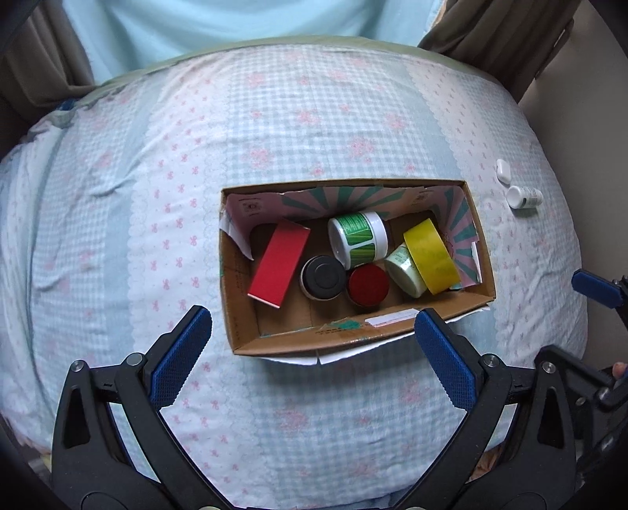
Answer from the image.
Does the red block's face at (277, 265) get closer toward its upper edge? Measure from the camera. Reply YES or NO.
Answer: NO
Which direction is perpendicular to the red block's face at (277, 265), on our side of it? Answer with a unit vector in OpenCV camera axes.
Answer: (0.06, -0.21, -0.98)
